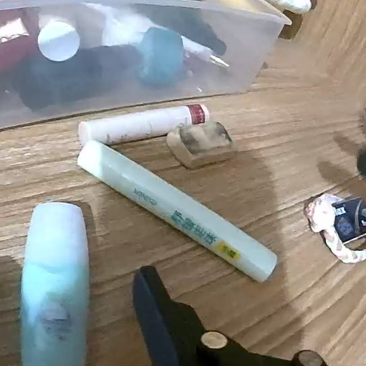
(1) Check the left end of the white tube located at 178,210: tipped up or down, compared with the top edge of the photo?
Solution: up
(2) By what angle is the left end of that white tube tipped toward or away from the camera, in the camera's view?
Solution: toward the camera by 2 deg
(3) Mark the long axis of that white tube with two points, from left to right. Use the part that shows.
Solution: 82,149 and 271,272
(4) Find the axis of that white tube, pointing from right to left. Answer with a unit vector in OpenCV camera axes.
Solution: (-0.85, -0.53, 0.00)
